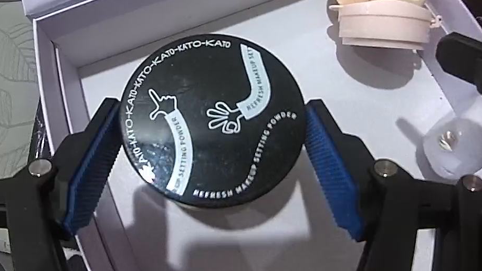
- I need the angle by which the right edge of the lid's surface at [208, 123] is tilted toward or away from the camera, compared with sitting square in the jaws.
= 0 degrees
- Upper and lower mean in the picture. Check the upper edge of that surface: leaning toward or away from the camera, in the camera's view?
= away
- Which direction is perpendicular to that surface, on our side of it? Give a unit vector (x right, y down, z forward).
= x=0.09, y=-0.21, z=-0.97
